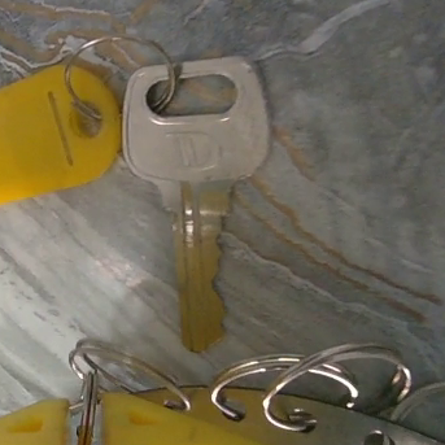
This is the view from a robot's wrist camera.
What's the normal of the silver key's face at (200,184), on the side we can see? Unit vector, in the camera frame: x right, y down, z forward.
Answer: [-0.22, 0.25, -0.94]
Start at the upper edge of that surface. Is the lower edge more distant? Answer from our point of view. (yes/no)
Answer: Yes.
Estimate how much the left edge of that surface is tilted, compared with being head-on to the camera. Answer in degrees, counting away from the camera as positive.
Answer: 15
